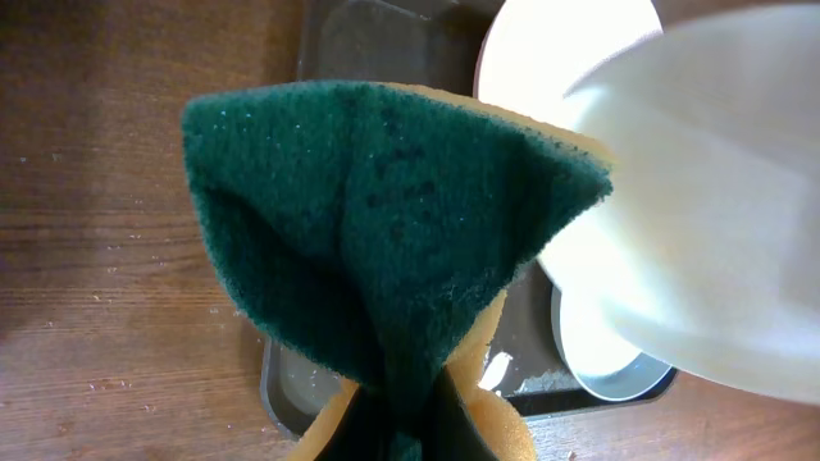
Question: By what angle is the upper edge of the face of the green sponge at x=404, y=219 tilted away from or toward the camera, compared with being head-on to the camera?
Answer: 0 deg.

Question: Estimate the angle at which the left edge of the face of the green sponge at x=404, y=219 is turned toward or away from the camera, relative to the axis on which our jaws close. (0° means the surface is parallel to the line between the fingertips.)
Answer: Away by 2 deg.

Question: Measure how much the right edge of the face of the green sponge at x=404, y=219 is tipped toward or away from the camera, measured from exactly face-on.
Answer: Toward by 3 deg.

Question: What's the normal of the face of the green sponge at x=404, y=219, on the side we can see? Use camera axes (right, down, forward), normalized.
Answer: [-0.04, 0.03, -1.00]

